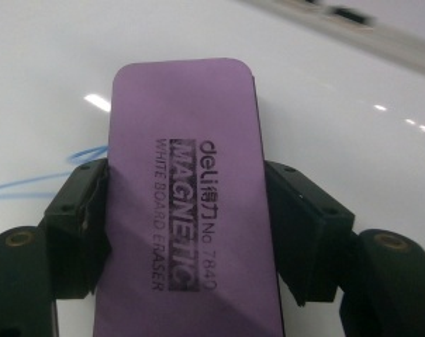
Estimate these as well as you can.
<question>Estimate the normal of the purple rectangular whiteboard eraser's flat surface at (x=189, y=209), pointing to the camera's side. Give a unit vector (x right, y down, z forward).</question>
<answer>(0.08, -0.30, -0.95)</answer>
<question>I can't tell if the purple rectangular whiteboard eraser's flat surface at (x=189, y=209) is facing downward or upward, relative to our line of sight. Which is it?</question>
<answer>Up.</answer>
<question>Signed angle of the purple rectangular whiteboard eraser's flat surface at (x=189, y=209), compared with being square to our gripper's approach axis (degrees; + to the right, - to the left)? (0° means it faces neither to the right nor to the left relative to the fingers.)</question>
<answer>-8</answer>
